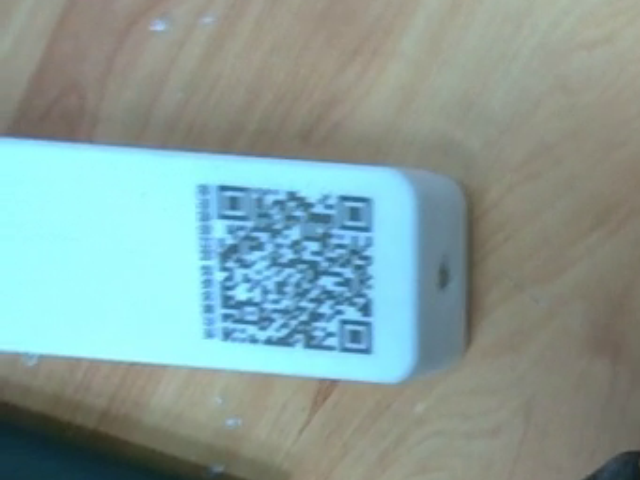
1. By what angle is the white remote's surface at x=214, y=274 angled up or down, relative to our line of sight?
Down by 5°.
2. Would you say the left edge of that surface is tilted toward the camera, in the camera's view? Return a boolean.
False
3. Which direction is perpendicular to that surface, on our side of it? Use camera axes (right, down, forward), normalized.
x=-0.55, y=0.02, z=-0.84
